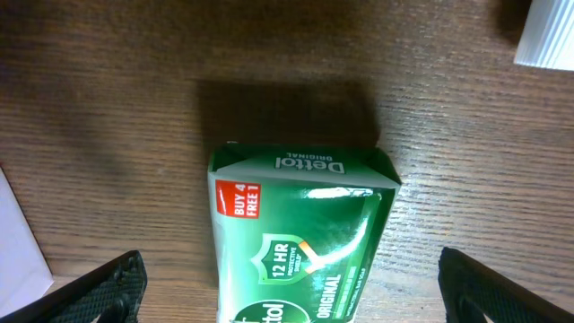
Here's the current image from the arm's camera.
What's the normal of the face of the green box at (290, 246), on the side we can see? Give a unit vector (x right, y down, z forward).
x=0.02, y=0.45, z=-0.89
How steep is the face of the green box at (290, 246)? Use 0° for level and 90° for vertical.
2 deg
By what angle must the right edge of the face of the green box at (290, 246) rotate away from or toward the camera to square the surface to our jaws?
Turn it toward the camera by 1 deg
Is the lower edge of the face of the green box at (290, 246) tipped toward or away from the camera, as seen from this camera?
Away from the camera
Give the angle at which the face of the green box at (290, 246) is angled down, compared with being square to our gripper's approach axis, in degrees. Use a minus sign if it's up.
2
